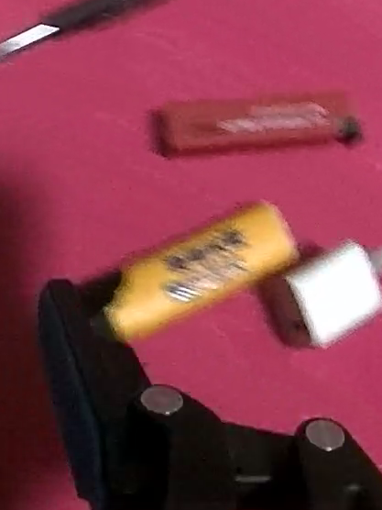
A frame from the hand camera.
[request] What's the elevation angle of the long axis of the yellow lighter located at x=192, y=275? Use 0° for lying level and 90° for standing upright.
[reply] 0°
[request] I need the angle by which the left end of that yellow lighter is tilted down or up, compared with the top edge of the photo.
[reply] Down by 27°
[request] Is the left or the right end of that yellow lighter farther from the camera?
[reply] Right
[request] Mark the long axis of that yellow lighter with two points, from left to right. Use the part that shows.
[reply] x=96, y=321 and x=286, y=223
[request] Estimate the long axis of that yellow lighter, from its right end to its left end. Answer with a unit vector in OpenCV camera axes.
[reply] x=-0.87, y=0.42, z=-0.25
